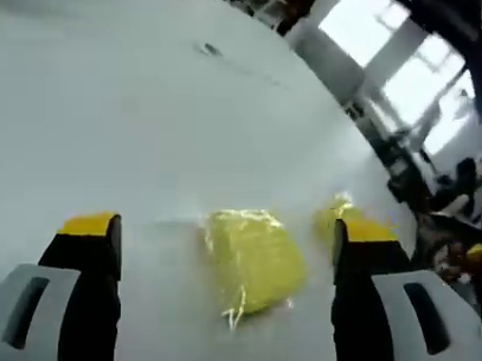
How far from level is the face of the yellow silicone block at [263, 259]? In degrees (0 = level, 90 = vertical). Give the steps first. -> Normal (right, down, forward): x=0.62, y=-0.48, z=-0.62
Up: x=0.60, y=-0.52, z=-0.61
Result: 3 deg
